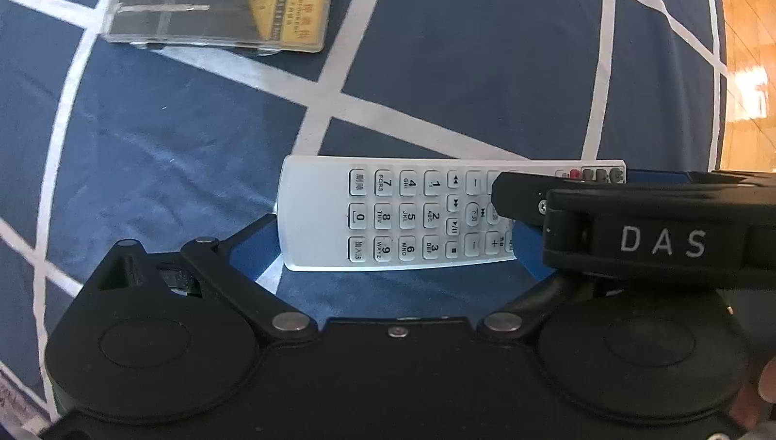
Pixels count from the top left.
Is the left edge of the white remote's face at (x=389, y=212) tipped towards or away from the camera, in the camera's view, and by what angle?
Towards by 8 deg.
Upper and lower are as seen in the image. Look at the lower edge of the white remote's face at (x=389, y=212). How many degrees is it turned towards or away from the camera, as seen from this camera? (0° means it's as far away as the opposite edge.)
Away by 9 deg.
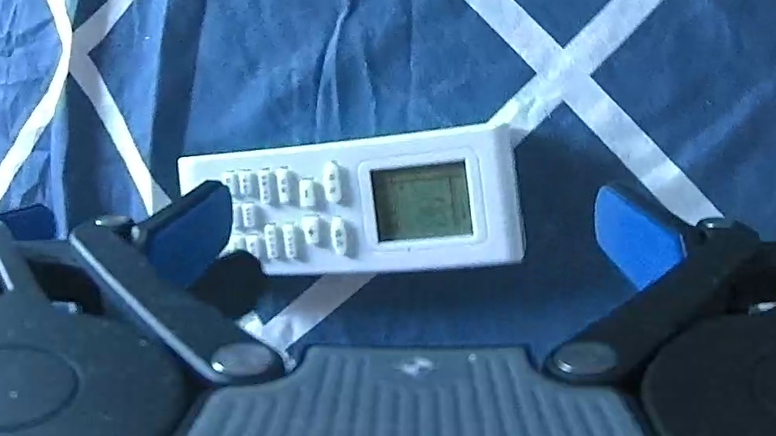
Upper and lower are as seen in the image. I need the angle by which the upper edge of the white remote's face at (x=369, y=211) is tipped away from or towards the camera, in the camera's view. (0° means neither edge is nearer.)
Towards by 6 deg.
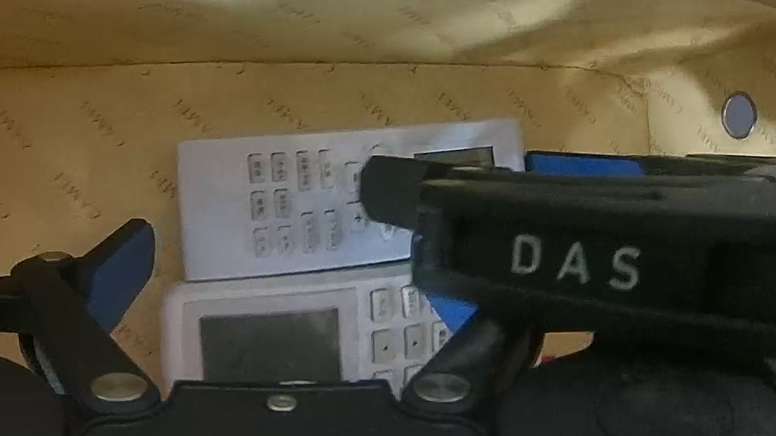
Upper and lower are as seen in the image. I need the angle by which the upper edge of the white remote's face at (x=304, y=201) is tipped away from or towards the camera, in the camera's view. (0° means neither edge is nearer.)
Away by 1 deg.
